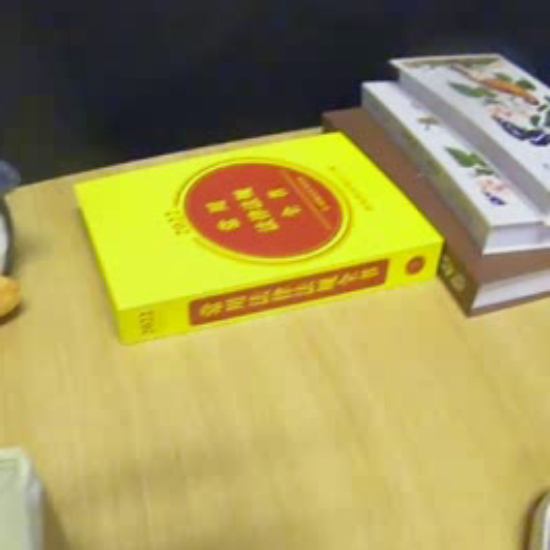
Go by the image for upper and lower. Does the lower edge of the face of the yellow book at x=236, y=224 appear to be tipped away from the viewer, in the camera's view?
No.
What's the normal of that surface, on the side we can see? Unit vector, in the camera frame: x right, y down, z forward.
(0.05, -0.74, -0.67)
